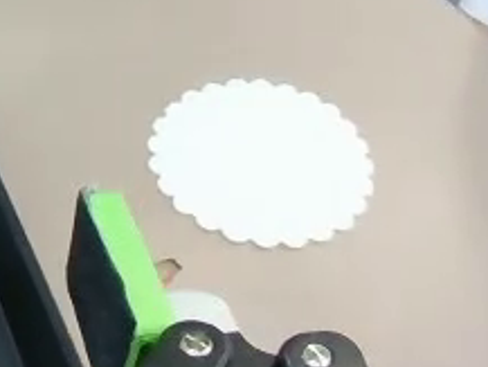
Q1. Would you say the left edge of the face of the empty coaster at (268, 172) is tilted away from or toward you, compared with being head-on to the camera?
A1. Toward me.

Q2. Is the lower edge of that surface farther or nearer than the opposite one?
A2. Nearer.

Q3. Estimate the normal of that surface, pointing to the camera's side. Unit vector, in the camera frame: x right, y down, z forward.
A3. x=0.18, y=-0.70, z=-0.69

